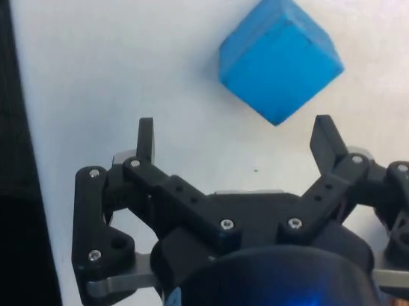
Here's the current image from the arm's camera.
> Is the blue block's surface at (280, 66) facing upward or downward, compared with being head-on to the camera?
downward
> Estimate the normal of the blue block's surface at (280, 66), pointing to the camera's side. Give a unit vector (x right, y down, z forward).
(-0.03, 0.65, -0.76)
